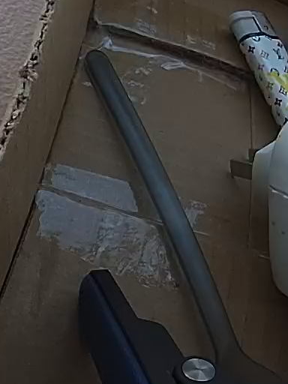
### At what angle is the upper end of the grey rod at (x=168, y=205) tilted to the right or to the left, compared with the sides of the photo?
24 deg left

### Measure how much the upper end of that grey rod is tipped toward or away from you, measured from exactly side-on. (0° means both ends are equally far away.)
18 deg away

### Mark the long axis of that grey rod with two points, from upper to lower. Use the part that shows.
(x=90, y=52) and (x=230, y=364)

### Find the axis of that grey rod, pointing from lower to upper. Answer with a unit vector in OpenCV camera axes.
(-0.40, -0.86, 0.32)

